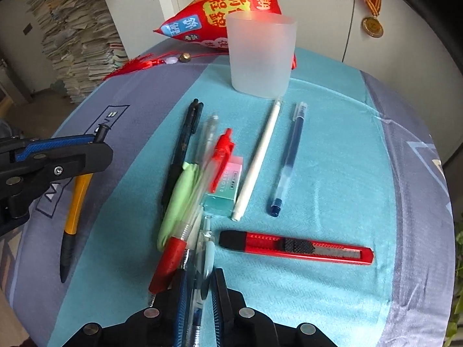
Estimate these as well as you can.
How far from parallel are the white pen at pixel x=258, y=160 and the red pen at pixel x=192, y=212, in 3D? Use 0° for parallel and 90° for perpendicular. 1 degree
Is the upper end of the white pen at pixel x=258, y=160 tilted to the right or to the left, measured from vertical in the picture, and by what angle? 20 degrees right
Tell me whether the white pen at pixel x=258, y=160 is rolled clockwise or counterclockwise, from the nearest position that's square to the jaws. CW
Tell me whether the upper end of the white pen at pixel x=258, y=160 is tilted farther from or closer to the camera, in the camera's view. Farther
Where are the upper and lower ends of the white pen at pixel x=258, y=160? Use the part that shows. x=278, y=99 and x=234, y=221
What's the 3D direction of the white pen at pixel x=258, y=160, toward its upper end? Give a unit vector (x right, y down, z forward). (0.34, -0.76, 0.55)
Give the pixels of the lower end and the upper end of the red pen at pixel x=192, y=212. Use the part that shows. x=153, y=294 and x=233, y=130
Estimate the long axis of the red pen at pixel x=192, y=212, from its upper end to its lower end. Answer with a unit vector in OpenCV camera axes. (-0.33, 0.76, -0.56)
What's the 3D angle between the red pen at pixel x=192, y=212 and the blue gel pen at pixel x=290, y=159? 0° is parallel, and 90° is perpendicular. 2 degrees
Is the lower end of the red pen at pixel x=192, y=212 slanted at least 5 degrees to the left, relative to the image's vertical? Yep
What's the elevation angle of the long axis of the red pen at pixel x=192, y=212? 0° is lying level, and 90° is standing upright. 2 degrees
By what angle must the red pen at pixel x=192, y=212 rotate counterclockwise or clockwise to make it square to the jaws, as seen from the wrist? Turn it 27 degrees CCW
